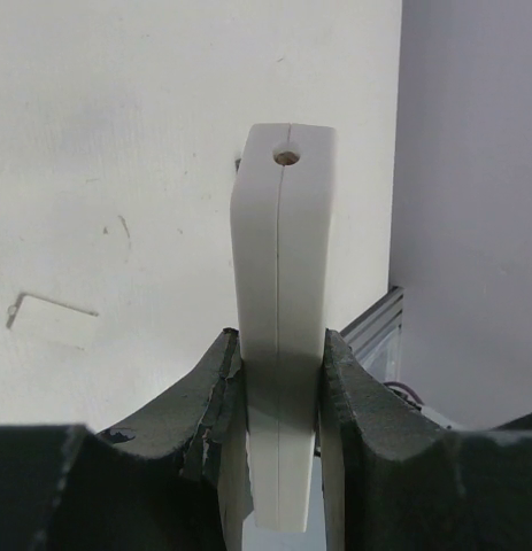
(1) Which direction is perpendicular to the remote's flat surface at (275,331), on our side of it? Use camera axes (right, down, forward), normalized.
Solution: x=-0.09, y=0.61, z=-0.79
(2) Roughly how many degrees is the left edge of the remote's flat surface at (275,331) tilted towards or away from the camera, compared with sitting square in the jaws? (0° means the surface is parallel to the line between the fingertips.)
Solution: away by 3 degrees
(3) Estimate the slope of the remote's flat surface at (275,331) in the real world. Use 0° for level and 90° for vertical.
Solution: 61 degrees
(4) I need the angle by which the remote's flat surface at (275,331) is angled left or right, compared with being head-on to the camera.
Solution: left by 6 degrees
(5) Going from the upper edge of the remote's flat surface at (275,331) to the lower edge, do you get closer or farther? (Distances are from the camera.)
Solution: farther
